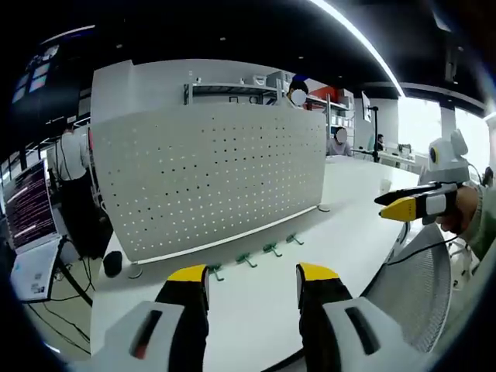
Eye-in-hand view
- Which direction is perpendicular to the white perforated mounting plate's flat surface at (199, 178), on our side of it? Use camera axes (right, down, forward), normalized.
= (0.47, 0.27, -0.84)
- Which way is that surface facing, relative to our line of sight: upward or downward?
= Down.
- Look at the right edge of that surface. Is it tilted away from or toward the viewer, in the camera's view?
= Away.
